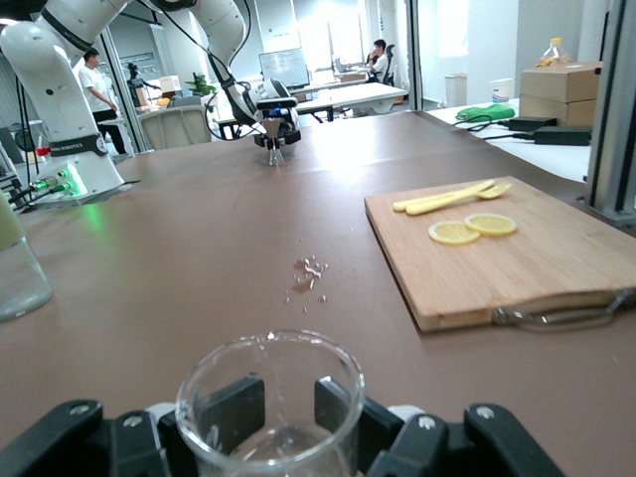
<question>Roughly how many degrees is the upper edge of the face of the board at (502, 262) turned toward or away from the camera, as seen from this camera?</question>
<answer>62 deg away from the camera</answer>
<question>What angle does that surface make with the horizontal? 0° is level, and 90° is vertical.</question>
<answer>0 deg</answer>
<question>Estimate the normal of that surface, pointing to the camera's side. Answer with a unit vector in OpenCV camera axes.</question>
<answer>x=-0.14, y=-0.90, z=-0.40</answer>
